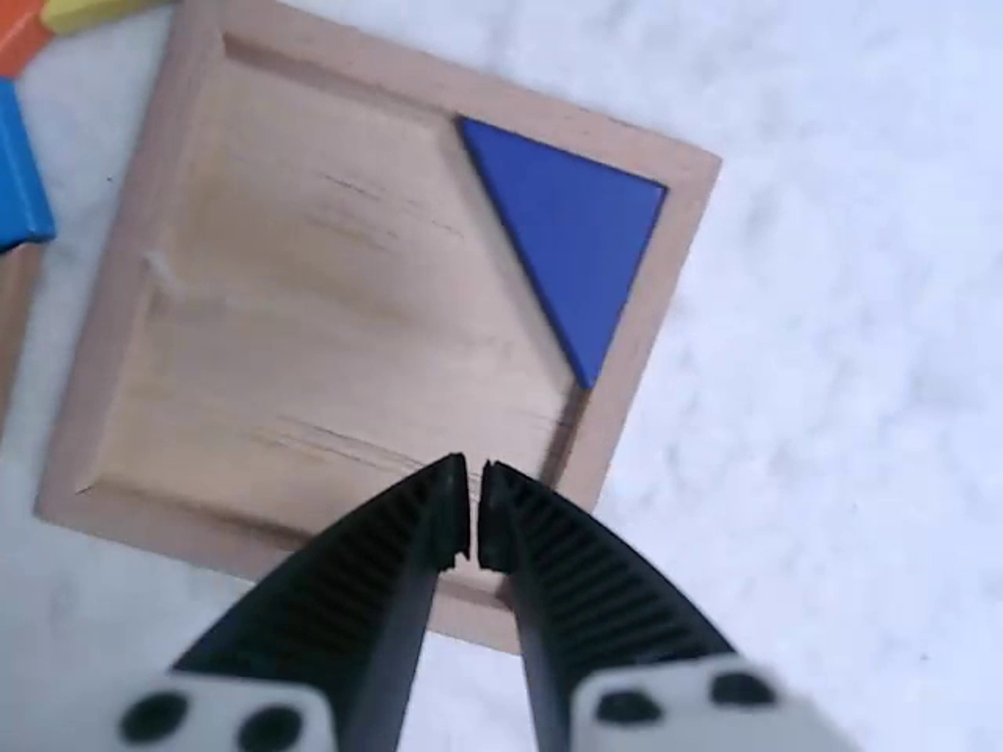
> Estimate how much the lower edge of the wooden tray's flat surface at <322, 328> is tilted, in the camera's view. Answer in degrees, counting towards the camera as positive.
-2
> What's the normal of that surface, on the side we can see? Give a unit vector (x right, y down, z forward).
[-0.01, 0.10, -0.99]
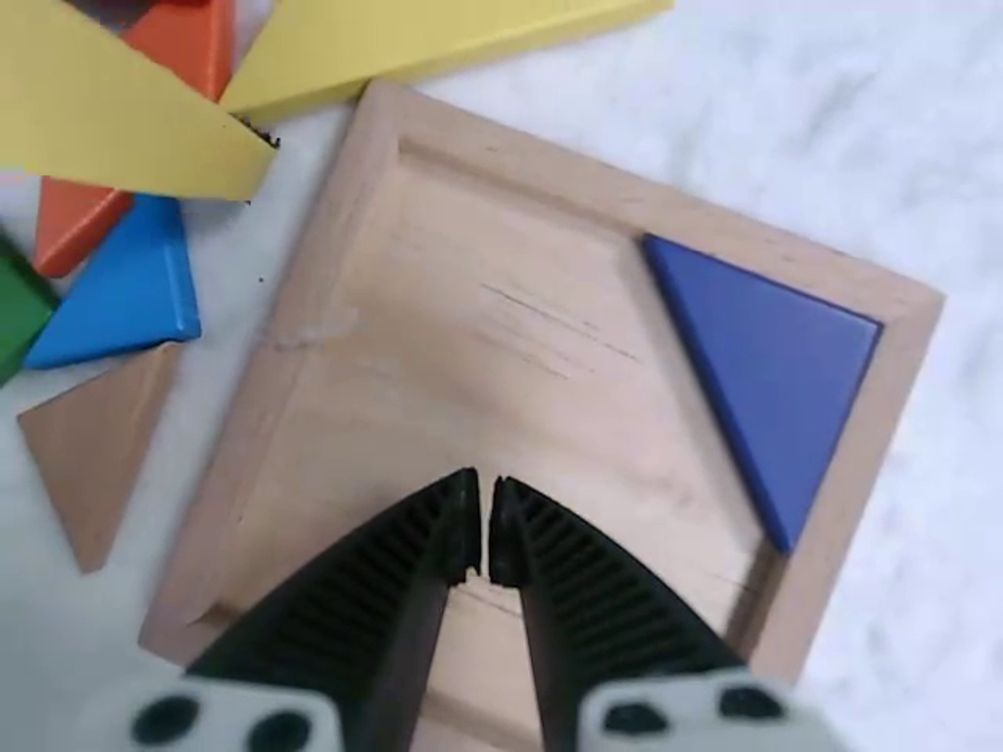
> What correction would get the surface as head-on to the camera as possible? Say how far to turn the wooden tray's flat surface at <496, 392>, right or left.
Turn it right by 3°
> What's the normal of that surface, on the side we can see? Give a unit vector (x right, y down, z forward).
[-0.04, -0.01, -1.00]
